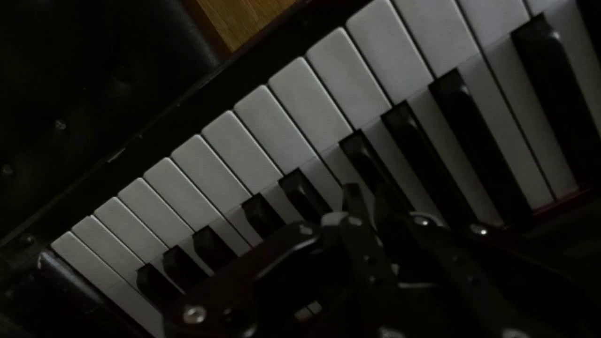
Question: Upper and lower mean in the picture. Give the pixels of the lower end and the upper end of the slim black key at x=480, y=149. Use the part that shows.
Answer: x=522, y=227 and x=442, y=76

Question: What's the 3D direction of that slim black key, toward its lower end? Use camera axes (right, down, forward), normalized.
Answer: (0.59, 0.73, 0.35)

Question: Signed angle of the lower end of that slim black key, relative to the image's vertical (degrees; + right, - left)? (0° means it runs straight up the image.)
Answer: 28

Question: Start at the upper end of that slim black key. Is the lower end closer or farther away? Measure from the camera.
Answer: farther away

